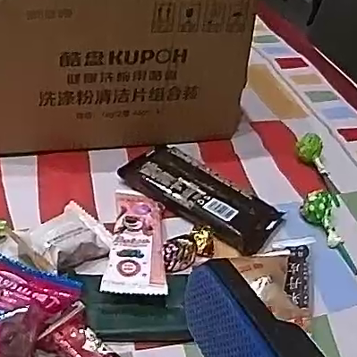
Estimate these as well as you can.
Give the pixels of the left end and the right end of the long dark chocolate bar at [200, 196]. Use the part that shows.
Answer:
[128, 152] and [271, 241]
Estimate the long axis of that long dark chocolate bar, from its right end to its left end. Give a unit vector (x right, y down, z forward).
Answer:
x=-0.80, y=-0.47, z=0.38
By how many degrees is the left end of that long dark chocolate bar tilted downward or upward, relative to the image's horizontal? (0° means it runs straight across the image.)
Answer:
Up by 32°
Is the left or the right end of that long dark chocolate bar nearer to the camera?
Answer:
Right
